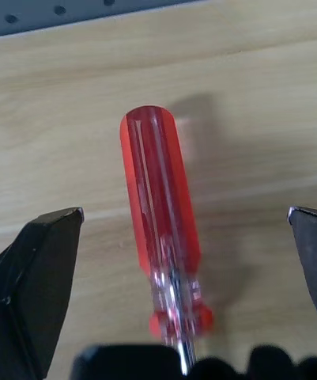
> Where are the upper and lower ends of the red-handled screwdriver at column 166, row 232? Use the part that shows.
column 142, row 106 and column 192, row 372
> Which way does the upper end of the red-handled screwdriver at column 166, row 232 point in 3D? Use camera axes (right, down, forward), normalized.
(-0.18, -0.95, 0.24)
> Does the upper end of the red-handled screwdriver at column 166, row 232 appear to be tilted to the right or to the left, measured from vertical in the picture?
To the left.
